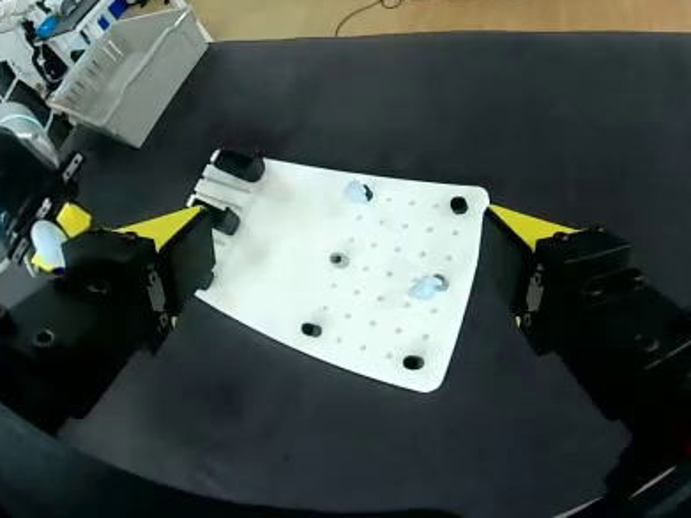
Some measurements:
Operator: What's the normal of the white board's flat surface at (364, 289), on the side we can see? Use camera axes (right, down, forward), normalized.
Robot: x=-0.39, y=-0.27, z=-0.88
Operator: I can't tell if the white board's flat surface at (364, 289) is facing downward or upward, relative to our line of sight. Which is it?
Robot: Up
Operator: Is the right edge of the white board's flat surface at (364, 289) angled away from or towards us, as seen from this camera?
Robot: Towards
